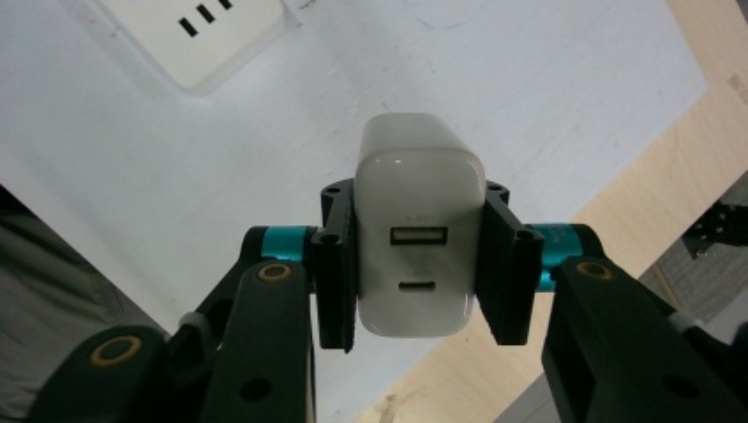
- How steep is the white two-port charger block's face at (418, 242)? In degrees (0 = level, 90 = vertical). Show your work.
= Normal (right, down, forward): [0.02, 0.33, -0.94]
Up: [0.21, 0.12, -0.97]
Result: 16°.
